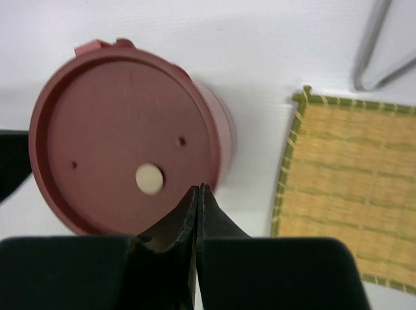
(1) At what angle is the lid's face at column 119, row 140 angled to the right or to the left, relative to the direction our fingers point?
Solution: 16° left
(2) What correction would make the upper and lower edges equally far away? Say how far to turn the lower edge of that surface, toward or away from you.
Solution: turn it 7° toward me
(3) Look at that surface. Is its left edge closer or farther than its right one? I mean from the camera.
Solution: farther
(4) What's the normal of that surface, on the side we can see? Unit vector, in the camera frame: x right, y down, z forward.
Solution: (-0.22, 0.15, -0.96)
